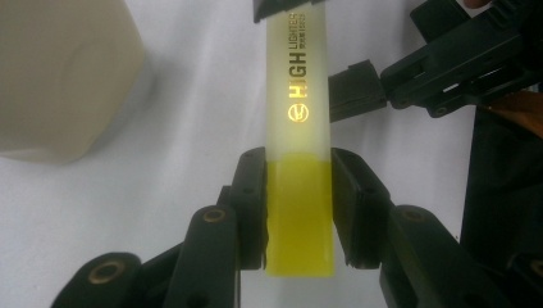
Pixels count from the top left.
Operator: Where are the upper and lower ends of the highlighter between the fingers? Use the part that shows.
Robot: (297, 4) and (297, 276)
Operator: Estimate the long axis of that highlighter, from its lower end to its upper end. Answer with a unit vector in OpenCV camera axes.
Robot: [0.02, -0.98, 0.20]
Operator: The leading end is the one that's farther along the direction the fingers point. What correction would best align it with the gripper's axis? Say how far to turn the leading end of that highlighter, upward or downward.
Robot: turn it 61° down
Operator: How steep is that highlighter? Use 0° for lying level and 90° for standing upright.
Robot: 0°
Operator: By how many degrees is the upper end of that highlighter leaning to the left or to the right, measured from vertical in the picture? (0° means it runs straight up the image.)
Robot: 0°
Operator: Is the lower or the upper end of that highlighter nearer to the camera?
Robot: lower
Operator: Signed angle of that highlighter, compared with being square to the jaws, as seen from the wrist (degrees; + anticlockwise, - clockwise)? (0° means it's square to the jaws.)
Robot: -1
